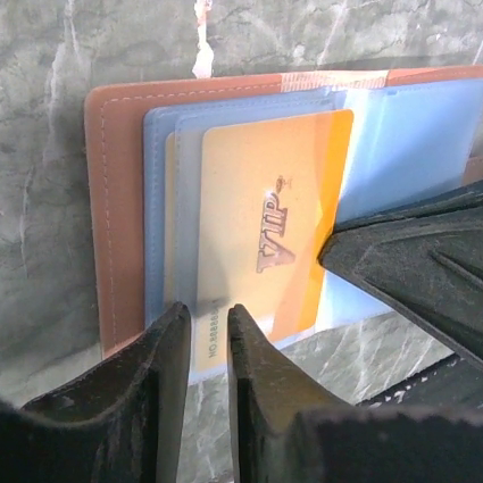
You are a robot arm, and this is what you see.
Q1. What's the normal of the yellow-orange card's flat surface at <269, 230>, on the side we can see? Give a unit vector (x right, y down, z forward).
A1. x=0.53, y=0.41, z=-0.74

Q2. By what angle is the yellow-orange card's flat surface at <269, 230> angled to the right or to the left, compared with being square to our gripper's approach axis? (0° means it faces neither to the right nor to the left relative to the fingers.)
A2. to the right by 33°

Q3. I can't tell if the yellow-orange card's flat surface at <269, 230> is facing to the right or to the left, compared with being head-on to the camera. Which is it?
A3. to the right

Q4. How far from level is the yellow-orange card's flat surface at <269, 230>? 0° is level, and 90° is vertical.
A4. 3°

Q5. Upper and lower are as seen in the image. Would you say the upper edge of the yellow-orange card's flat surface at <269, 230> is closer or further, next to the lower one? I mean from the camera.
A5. closer

